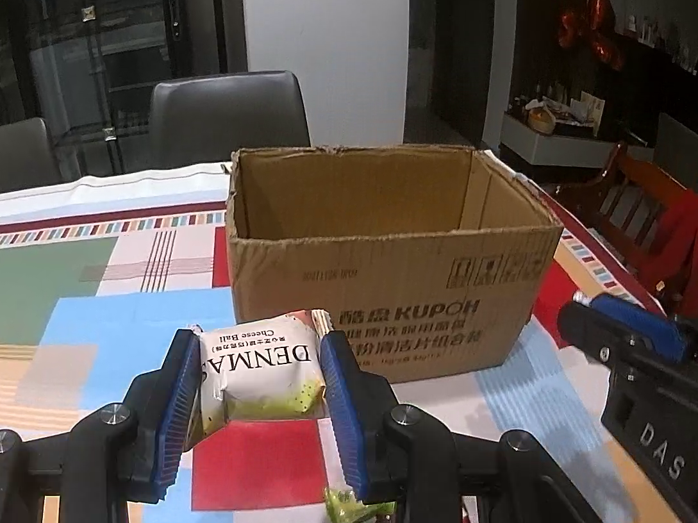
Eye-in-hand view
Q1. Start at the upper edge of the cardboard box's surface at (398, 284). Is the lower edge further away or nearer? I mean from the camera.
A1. Further away

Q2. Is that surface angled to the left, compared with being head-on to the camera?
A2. No

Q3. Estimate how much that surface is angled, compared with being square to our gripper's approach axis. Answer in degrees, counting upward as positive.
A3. -19

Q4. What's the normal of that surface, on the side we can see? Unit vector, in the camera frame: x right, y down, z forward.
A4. x=0.18, y=0.61, z=-0.78

